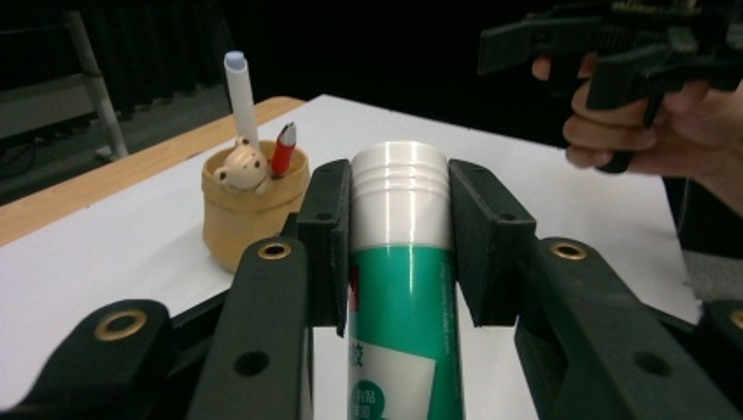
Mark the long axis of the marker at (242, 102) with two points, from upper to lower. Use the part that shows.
(233, 51) and (251, 150)

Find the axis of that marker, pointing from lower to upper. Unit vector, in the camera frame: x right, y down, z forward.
[0.04, -0.77, -0.63]

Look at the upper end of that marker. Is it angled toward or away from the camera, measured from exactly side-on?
Toward the camera

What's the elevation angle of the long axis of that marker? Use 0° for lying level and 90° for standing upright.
85°

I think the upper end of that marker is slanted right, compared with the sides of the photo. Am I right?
No

